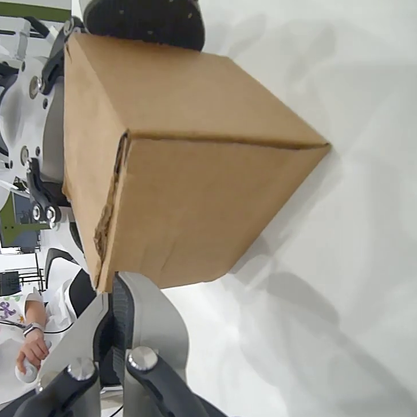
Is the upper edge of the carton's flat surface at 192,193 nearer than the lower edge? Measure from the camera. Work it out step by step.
Normal (right, down, forward): (0.48, 0.65, -0.59)
Result: Yes.

